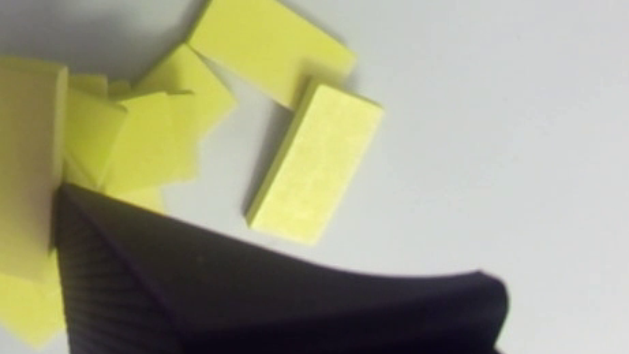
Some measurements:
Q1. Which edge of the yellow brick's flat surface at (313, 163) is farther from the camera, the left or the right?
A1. Right

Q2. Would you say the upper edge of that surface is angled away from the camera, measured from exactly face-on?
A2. No

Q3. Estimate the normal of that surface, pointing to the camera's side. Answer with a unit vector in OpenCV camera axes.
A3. (0.35, 0.32, -0.88)

